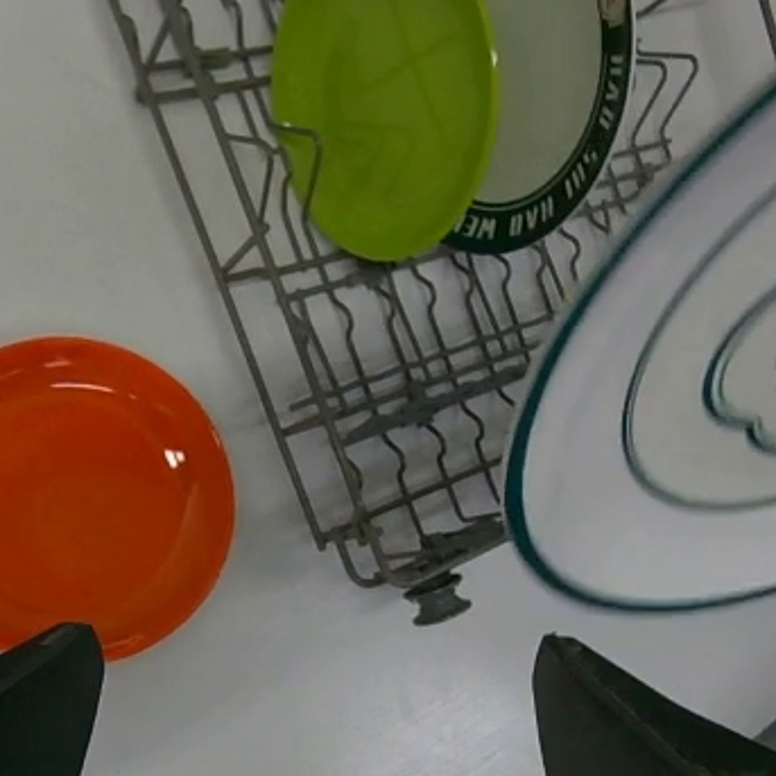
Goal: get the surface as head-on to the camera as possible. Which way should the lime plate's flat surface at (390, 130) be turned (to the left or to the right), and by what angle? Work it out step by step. Normal (right, down, forward): x=-0.67, y=0.20, z=-0.71
Result: Turn it 42° to the right
